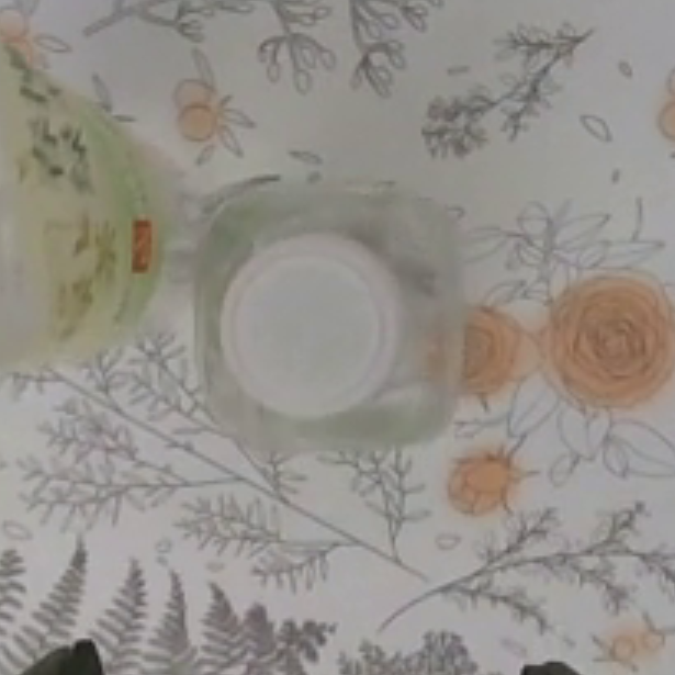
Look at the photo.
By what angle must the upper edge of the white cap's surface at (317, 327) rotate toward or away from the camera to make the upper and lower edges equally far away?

Turn it 4° away from the camera

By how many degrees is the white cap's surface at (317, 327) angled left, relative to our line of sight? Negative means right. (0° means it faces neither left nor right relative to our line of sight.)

6

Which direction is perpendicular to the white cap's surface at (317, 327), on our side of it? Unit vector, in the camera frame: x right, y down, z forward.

[-0.09, 0.08, -0.99]

